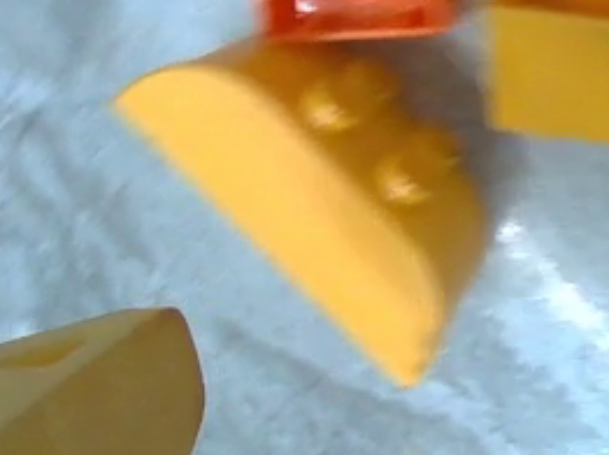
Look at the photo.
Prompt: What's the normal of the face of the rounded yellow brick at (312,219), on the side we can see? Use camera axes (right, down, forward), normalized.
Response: x=-0.43, y=0.40, z=-0.81

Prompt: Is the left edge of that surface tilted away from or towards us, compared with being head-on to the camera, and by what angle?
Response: Away by 27°.

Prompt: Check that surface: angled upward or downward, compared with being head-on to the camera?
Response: Down.

